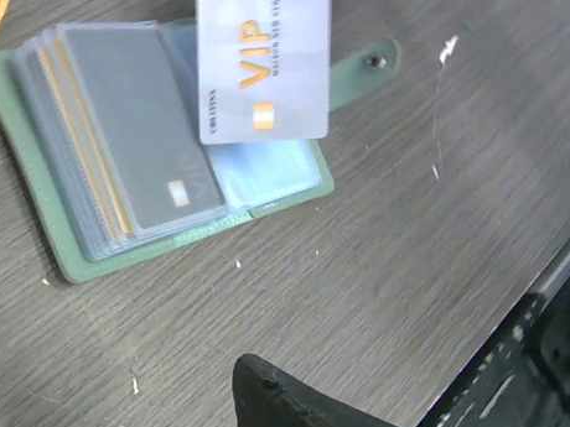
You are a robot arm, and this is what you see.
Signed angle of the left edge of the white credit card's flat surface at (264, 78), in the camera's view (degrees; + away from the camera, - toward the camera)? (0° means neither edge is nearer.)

-12

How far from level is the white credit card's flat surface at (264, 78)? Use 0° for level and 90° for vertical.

37 degrees

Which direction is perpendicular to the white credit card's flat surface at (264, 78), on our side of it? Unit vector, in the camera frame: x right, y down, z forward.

(0.24, 0.15, -0.96)

